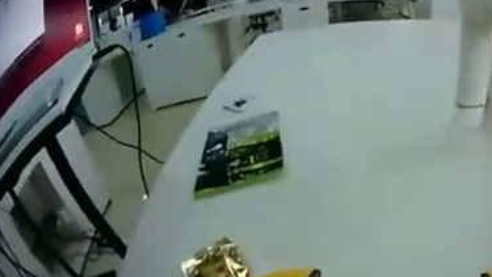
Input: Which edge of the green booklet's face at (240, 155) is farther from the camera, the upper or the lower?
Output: The upper edge
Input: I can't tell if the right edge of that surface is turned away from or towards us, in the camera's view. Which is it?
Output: Towards us
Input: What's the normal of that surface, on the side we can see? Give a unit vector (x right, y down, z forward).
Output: x=-0.29, y=-0.82, z=-0.49
